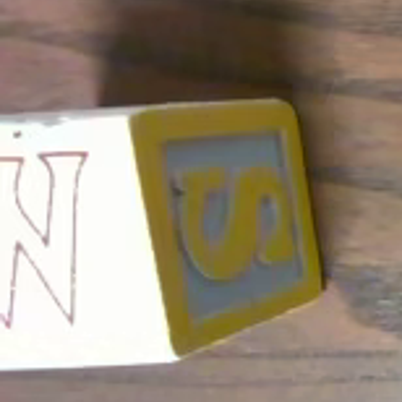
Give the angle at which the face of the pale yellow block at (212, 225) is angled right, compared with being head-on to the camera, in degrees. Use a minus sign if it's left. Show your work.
Normal (right, down, forward): (0.78, -0.07, -0.62)
Result: 52
